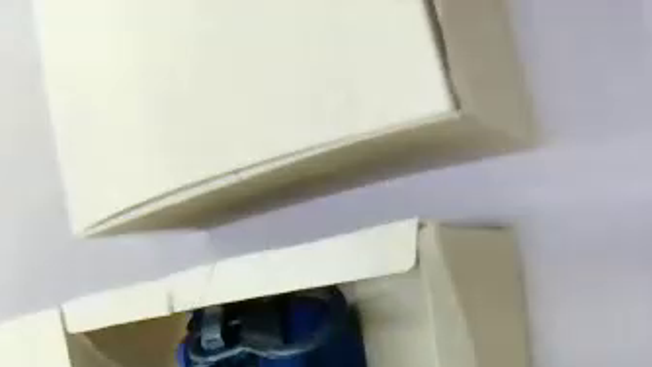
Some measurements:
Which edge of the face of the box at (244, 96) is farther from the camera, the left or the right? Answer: the left edge
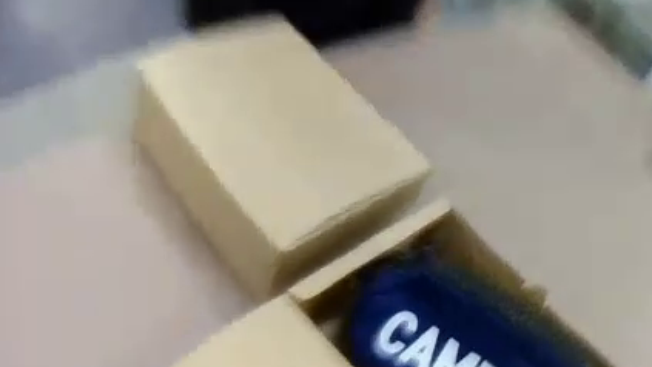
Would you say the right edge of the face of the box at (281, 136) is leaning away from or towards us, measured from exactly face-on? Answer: away from us
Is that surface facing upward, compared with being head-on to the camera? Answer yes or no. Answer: yes
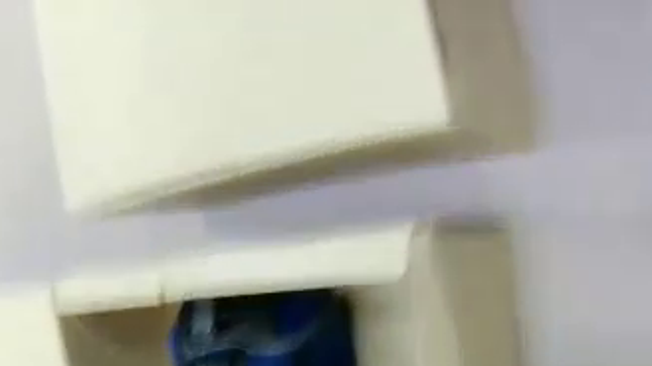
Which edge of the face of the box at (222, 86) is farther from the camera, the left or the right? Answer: the left edge
